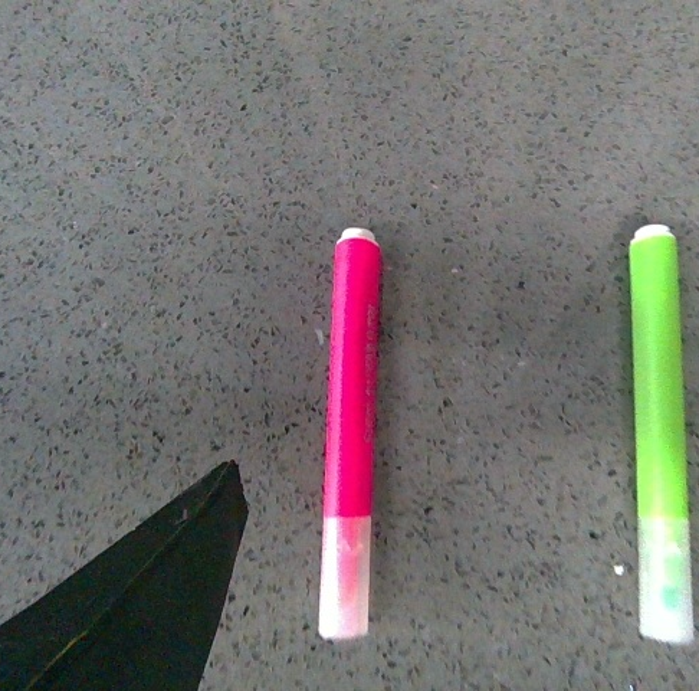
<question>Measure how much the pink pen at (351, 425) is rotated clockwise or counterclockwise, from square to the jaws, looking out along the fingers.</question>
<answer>0°</answer>
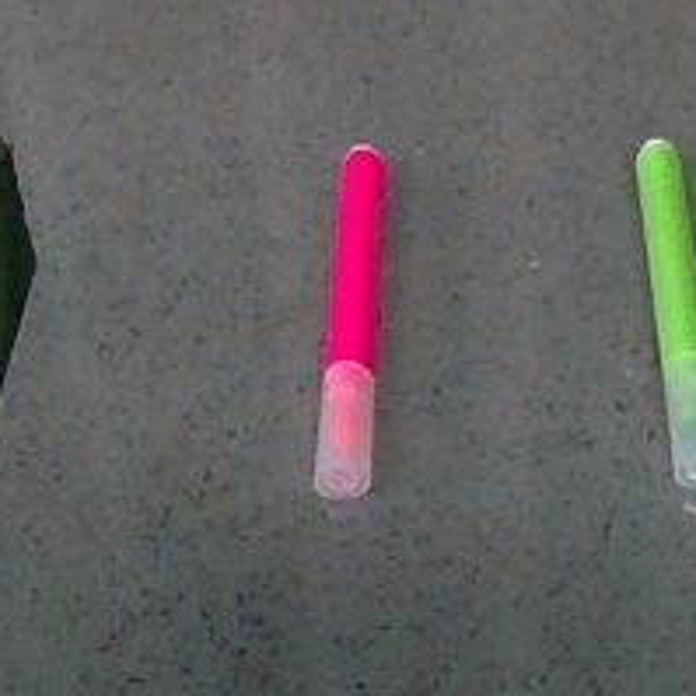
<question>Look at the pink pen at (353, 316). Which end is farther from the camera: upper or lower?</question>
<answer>The upper end</answer>
